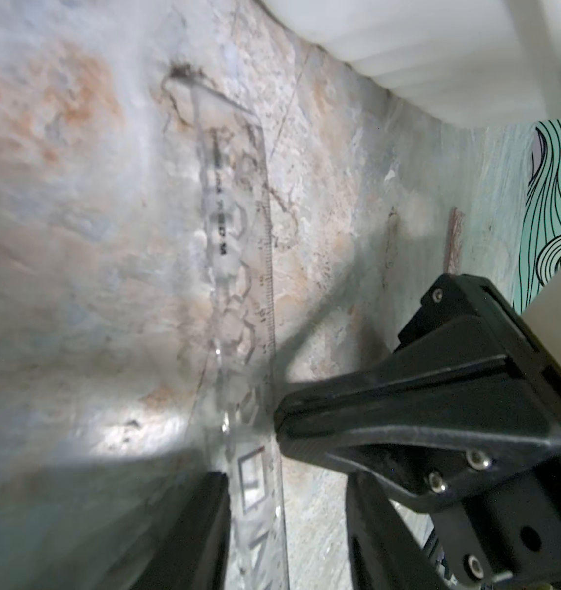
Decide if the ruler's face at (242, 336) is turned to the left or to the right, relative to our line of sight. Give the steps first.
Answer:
Normal (right, down, forward): [0.74, 0.11, -0.66]
Result: To the right
